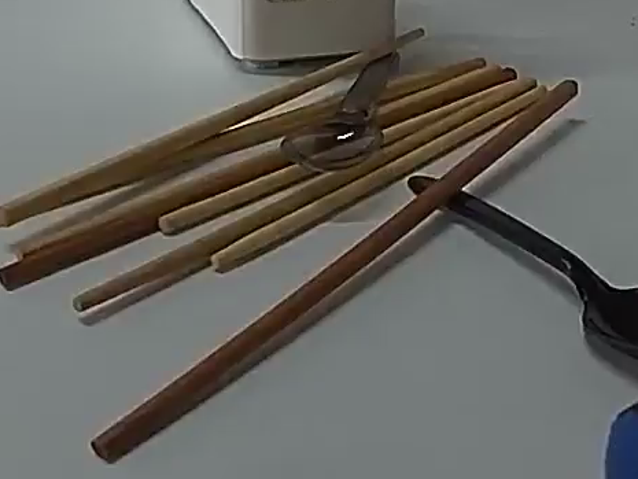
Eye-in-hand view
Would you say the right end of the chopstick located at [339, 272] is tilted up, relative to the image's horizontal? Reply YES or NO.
YES

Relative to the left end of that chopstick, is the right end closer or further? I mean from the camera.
further

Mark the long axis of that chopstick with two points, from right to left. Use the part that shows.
[574, 80] and [98, 457]

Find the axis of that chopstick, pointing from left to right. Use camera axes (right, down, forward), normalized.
(0.59, -0.43, 0.68)

